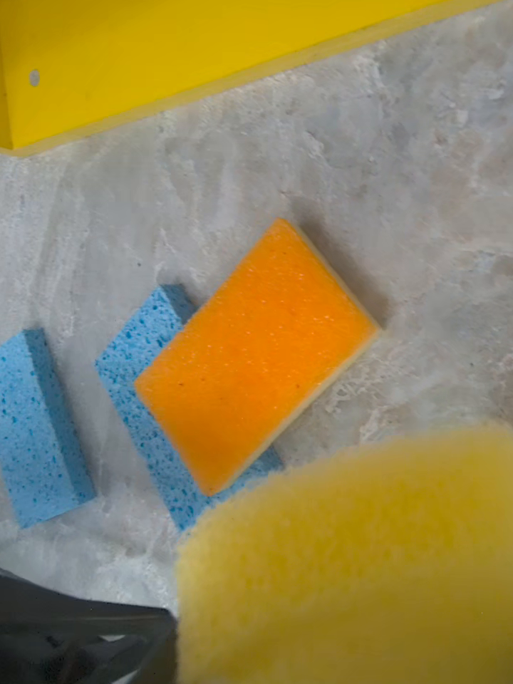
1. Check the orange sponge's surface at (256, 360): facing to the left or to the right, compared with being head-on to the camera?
left
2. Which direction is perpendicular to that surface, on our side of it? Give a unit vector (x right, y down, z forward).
(-0.51, 0.00, -0.86)
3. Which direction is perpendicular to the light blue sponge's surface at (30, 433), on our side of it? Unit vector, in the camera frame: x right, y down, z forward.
(-0.60, 0.10, -0.79)
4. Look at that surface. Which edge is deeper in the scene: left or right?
left
